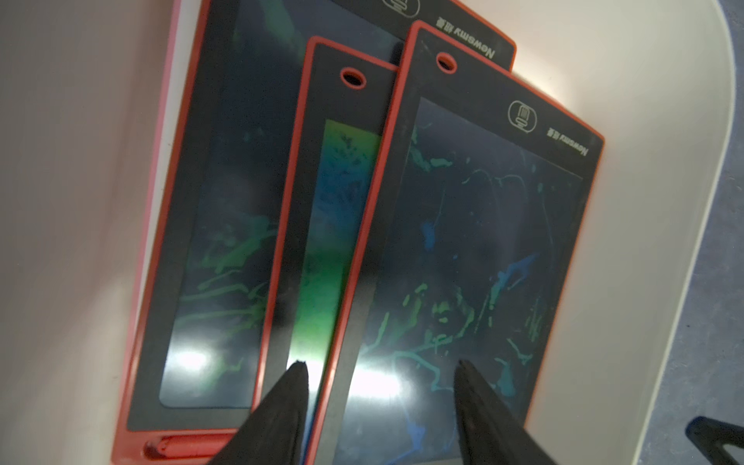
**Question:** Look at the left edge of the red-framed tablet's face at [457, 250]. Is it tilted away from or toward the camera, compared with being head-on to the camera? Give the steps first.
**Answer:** Normal (right, down, forward): x=0.31, y=0.13, z=-0.94
Result: toward the camera

